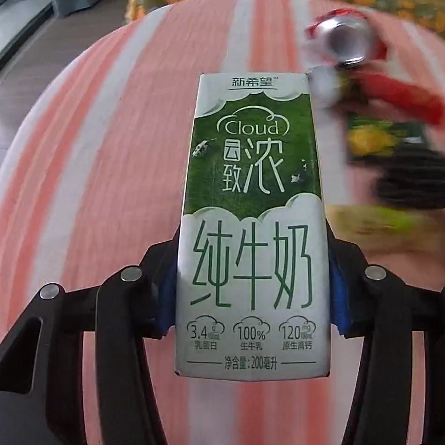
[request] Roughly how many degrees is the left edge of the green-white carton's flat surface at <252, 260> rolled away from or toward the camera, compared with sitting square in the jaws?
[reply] 2 deg away from the camera
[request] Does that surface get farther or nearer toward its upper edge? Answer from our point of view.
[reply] Farther
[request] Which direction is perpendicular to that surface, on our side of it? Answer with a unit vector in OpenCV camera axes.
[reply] [-0.11, -0.33, -0.94]
